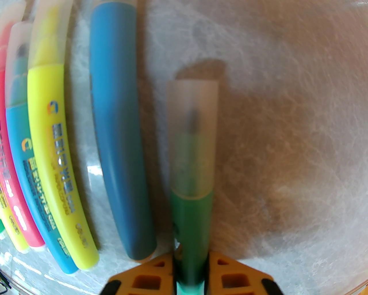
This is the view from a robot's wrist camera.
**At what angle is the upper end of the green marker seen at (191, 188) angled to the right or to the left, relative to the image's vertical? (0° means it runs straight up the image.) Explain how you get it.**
Ends: upper (192, 80); lower (189, 293)
Result: 1° right

